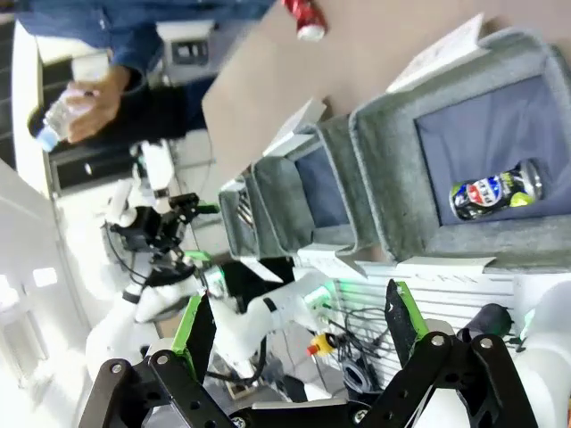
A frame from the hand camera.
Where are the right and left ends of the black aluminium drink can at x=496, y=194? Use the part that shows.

x=540, y=180 and x=451, y=208

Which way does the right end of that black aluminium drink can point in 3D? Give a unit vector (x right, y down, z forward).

x=0.44, y=-0.22, z=-0.87

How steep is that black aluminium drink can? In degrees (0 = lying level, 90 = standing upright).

1 deg

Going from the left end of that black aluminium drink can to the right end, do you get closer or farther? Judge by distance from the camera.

closer

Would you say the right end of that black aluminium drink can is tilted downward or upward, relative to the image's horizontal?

upward

